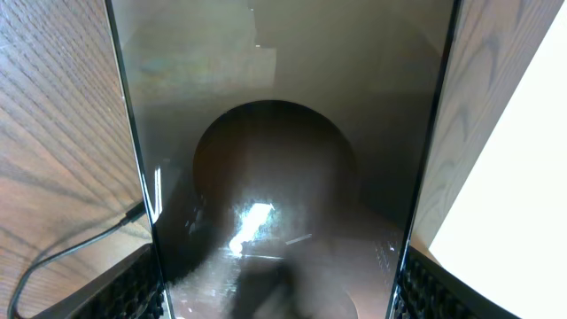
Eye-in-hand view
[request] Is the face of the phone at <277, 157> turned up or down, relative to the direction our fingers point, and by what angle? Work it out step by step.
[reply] Normal (right, down, forward): x=-0.04, y=0.34, z=-0.94
Fingers: x=0.01, y=-0.44, z=0.90
Result: 6 deg up
